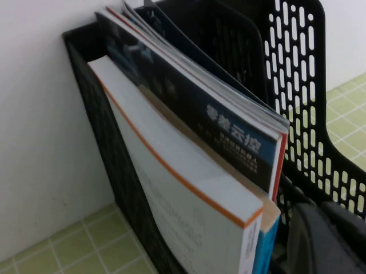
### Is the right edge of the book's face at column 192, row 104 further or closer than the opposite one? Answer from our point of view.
closer

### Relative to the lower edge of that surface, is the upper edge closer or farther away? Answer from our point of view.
closer

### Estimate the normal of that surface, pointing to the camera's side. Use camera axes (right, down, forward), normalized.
[-0.83, 0.40, -0.38]

